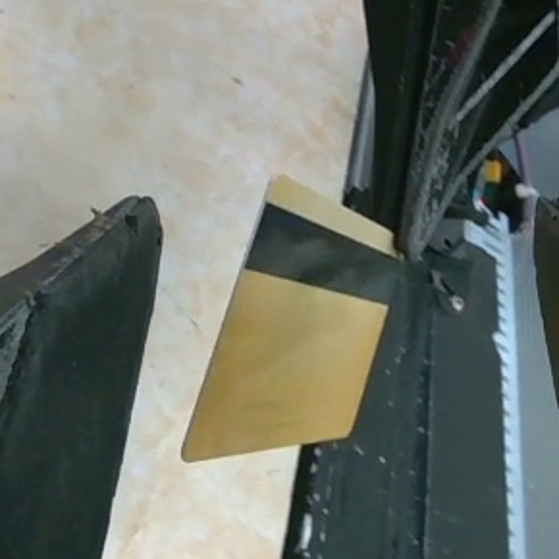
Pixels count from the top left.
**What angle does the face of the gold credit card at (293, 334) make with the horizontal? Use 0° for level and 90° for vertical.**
47 deg

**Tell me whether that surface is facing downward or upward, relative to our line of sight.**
down

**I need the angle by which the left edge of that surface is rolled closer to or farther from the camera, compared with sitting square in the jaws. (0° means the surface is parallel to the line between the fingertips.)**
closer by 57 deg

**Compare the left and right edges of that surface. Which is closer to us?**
left

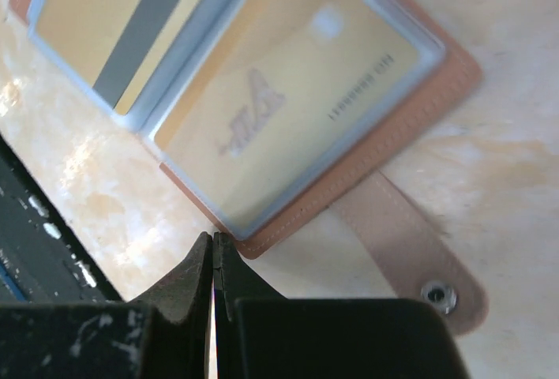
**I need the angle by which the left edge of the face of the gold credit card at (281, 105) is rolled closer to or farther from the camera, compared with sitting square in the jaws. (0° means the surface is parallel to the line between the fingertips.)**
farther by 23 deg

